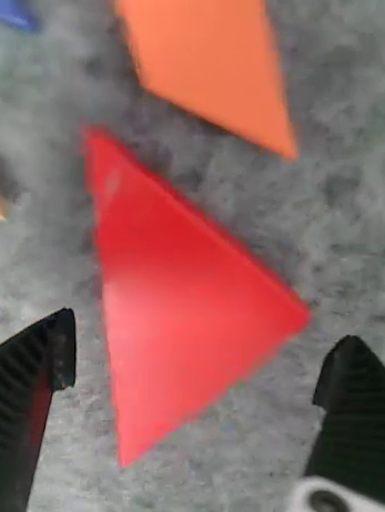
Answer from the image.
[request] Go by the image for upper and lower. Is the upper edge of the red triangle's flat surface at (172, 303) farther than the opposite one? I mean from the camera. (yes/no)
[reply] No
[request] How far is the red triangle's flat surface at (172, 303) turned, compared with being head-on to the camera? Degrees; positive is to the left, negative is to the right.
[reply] -3
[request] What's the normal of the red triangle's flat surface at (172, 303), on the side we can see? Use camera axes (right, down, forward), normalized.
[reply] (0.08, 0.38, -0.92)
